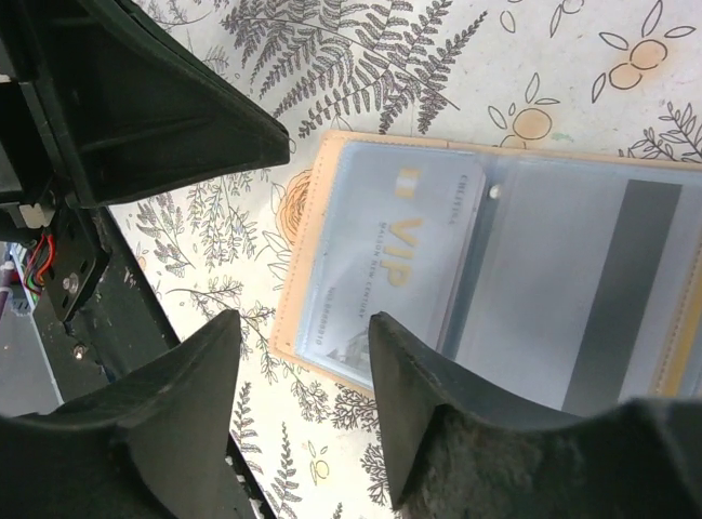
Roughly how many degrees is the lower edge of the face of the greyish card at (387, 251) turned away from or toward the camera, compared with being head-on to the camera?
toward by 7 degrees
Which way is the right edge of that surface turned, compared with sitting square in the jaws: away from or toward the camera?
toward
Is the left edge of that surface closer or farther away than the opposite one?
farther away
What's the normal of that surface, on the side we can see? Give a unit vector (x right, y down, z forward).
(-0.53, -0.09, -0.84)
